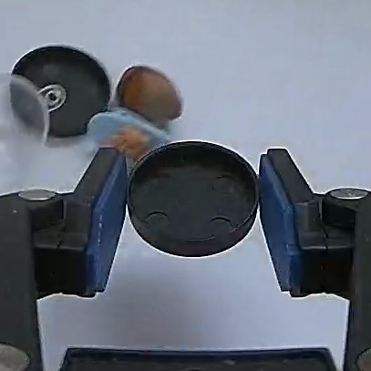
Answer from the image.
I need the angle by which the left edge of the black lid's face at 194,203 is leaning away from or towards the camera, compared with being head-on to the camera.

Towards by 1 degree

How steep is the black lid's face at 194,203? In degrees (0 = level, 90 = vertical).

20 degrees

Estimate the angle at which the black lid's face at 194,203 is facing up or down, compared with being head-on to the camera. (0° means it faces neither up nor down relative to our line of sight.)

Up by 14 degrees

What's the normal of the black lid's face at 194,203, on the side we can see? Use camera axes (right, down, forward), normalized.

x=0.00, y=-0.27, z=-0.96

